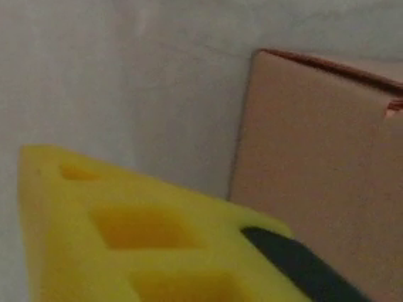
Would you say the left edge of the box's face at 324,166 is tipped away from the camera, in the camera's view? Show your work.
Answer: Normal (right, down, forward): [-0.80, 0.01, -0.59]
Result: yep
